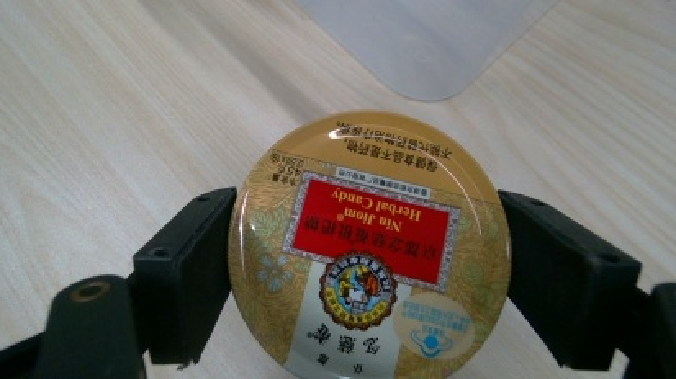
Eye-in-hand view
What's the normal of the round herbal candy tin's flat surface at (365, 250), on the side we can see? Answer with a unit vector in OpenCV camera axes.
(0.03, -0.19, -0.98)

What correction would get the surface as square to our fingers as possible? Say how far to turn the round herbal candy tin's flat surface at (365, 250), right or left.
0°

